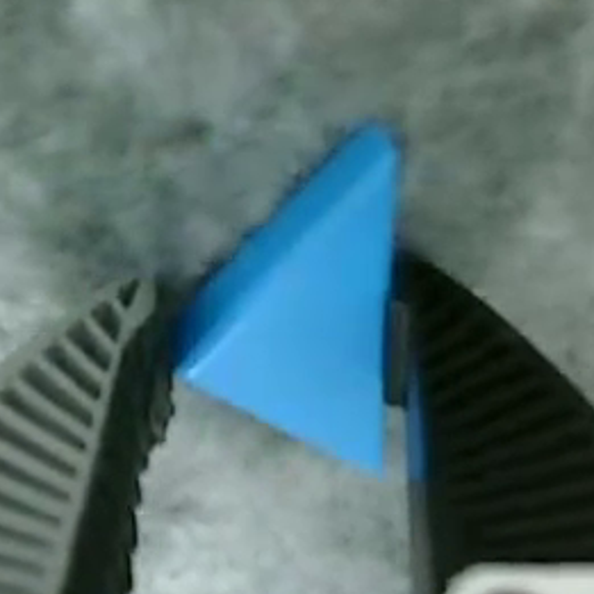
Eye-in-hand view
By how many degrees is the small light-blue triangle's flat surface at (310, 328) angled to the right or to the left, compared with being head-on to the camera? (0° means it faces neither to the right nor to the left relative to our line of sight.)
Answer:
Right by 7 deg.
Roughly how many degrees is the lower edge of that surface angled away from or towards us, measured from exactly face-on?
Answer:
Away by 38 deg.
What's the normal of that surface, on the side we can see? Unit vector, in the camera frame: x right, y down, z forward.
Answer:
x=0.09, y=0.59, z=-0.80
